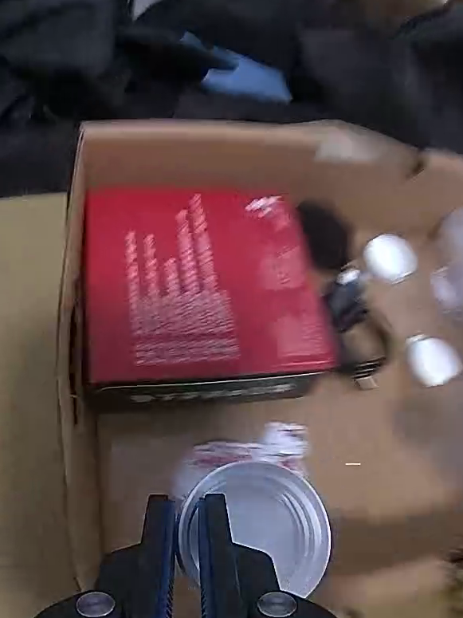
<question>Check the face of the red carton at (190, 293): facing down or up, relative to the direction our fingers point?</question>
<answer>up</answer>
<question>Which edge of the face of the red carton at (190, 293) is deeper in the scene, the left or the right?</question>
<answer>right</answer>
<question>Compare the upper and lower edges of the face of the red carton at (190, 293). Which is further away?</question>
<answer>upper</answer>
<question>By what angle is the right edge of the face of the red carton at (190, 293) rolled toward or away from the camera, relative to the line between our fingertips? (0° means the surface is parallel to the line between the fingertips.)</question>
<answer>6° away</answer>
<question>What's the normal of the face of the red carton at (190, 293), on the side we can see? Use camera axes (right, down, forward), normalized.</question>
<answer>x=0.20, y=-0.51, z=-0.84</answer>
